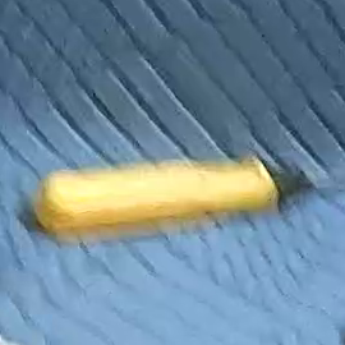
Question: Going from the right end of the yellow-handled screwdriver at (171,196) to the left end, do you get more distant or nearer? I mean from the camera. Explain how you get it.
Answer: Ends: left (31,210); right (310,182)
Axis, right to left (right, down, forward): x=-0.83, y=0.07, z=-0.56
Result: Nearer

